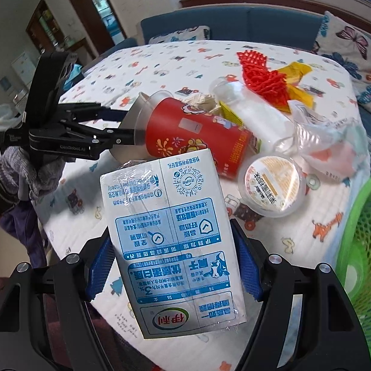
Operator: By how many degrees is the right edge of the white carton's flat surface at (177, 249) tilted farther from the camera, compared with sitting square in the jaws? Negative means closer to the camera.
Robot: -4
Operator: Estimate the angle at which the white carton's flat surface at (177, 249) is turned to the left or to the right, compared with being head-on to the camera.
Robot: 3 degrees to the left
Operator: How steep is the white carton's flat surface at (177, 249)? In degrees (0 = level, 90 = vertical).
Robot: 23 degrees
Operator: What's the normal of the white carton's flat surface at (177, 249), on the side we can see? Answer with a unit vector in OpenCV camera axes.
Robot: (-0.01, -0.19, -0.98)
